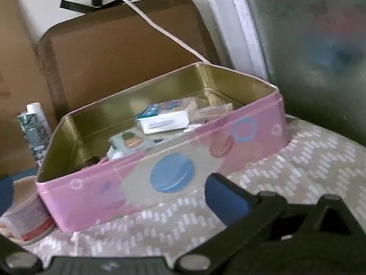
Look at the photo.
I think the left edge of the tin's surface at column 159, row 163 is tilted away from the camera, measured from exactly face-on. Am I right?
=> No
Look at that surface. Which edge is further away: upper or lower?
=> Lower
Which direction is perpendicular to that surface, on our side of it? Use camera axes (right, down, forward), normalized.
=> [0.25, 0.29, -0.92]
